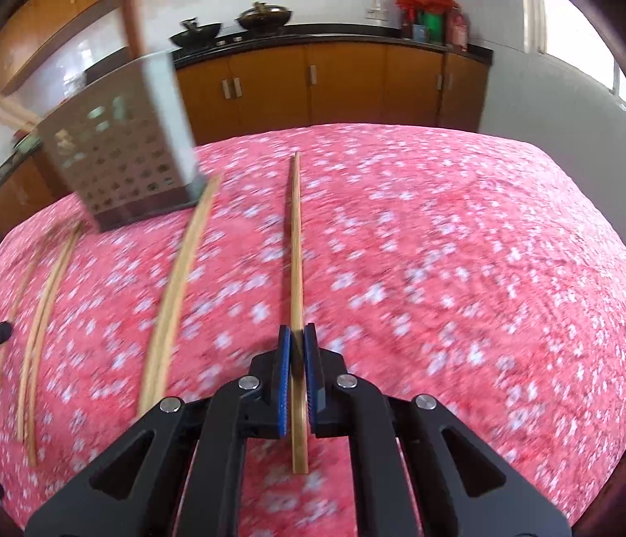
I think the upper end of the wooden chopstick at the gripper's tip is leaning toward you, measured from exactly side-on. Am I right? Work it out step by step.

Ends: upper (295, 152); lower (299, 474)
Axis, lower to upper (right, down, forward): [-0.05, -0.78, 0.62]
Result: no

